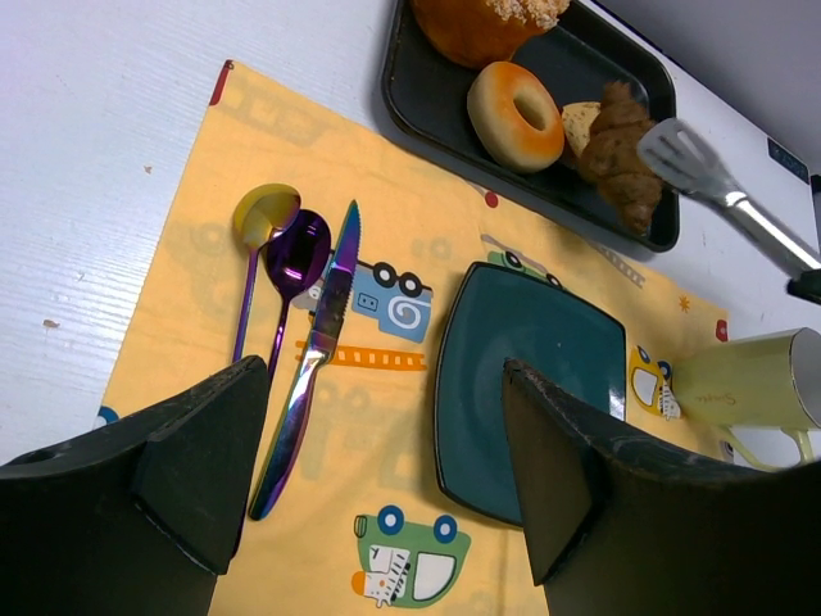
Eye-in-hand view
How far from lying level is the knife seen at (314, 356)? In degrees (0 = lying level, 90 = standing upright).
0°.
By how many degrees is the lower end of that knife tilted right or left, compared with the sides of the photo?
18° left.
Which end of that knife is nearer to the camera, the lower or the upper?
Lower.
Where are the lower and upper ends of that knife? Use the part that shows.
(262, 521) and (364, 204)
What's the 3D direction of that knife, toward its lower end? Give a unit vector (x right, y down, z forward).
(-0.23, 0.90, -0.37)
